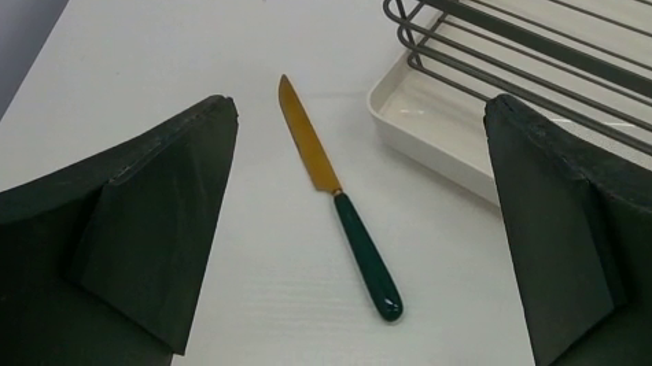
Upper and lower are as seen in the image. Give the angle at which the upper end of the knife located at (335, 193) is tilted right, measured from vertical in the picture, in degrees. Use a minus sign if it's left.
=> -27
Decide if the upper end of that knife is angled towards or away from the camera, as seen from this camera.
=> away
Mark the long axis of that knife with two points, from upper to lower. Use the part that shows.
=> (276, 79) and (399, 318)
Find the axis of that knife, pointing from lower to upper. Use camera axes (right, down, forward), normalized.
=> (-0.40, -0.76, 0.52)
